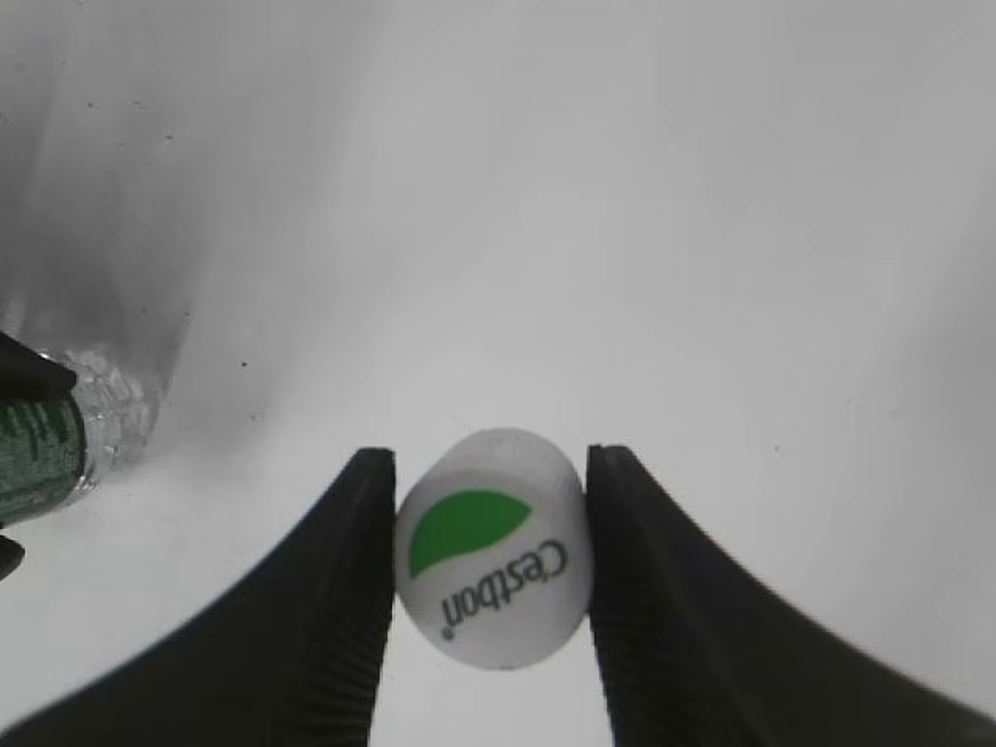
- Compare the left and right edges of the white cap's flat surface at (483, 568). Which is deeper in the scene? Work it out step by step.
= Normal (right, down, forward): (-0.19, 0.09, -0.98)
Result: The left edge
